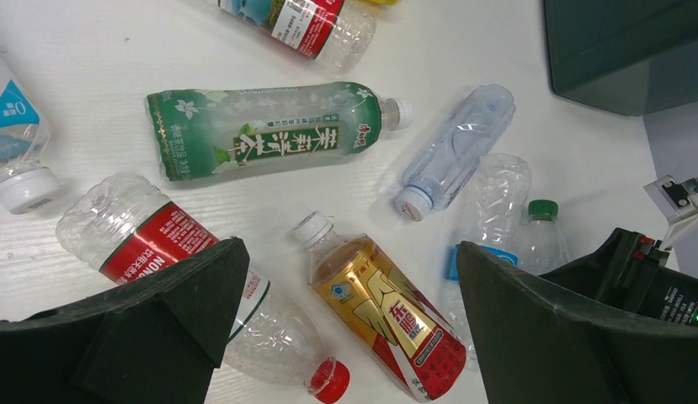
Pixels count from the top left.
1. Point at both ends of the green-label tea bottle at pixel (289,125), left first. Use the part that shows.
(155,140) and (411,111)
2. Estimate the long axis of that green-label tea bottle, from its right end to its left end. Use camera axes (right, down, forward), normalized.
(-0.88, 0.20, -0.42)
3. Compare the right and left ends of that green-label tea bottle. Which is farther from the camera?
Right.
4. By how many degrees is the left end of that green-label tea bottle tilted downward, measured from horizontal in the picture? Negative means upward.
6
